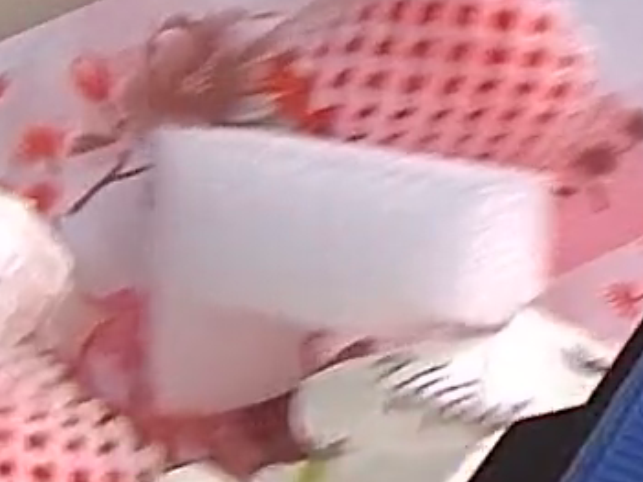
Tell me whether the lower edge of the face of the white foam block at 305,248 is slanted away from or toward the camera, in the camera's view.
away from the camera
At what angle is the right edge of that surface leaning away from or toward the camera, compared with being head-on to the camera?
toward the camera by 26 degrees
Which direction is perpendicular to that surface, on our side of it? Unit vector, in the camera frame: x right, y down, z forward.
[-0.41, 0.26, -0.87]
